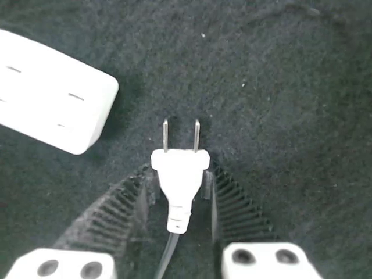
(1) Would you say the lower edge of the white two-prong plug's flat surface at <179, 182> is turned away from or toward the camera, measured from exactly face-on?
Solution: Away.
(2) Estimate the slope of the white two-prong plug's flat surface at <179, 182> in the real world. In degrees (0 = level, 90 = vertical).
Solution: 9°.
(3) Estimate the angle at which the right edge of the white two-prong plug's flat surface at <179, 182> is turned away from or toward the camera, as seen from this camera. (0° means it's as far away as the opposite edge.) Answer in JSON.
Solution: {"direction": "toward", "degrees": 3}
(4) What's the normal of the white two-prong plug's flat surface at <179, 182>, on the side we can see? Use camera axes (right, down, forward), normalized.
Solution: (-0.03, 0.18, -0.98)
